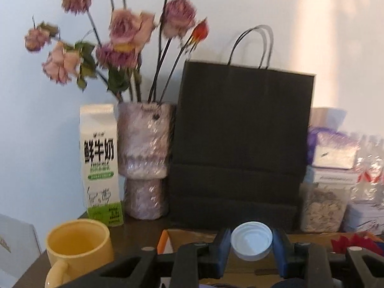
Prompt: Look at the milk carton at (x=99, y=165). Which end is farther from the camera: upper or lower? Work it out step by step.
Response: Ends: upper (x=99, y=103); lower (x=107, y=227)
Axis, lower to upper (right, down, forward): x=0.03, y=-0.99, z=-0.12
Result: The lower end.

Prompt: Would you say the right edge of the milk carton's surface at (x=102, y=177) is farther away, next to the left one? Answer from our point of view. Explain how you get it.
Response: Normal (right, down, forward): x=0.49, y=0.15, z=-0.86
Result: Yes.

